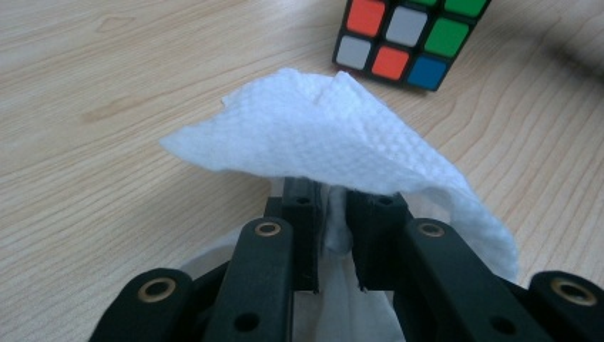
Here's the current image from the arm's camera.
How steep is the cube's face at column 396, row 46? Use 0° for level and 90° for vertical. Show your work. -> Normal (right, down, forward): (-0.30, 0.72, -0.63)
Up: (0.12, -0.54, -0.83)
Result: 84°
